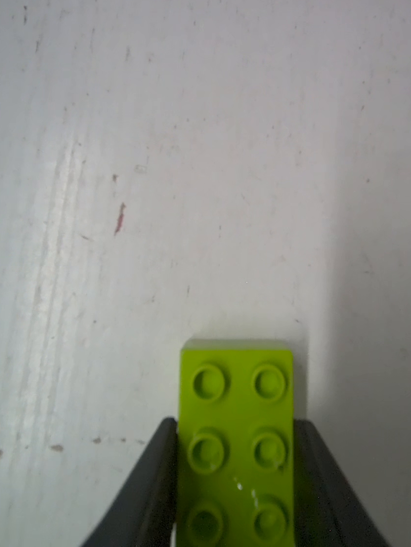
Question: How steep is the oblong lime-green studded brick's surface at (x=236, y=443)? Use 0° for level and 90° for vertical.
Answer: 6 degrees.

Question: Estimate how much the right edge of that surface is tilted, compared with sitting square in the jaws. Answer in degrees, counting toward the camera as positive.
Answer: -2

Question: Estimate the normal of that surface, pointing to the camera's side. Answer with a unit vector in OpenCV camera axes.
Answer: [-0.05, -0.13, -0.99]

